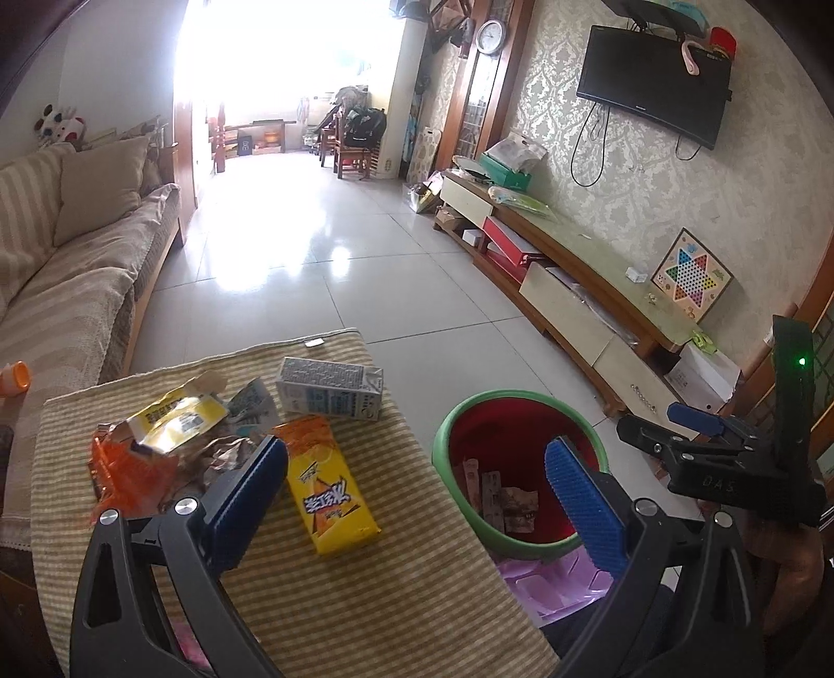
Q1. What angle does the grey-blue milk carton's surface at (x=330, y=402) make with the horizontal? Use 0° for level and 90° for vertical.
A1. 87°

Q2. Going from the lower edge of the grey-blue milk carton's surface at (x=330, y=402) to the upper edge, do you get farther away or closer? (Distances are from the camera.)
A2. Closer

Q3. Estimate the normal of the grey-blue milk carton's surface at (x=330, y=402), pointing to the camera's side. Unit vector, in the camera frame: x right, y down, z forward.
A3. x=0.06, y=0.64, z=-0.77

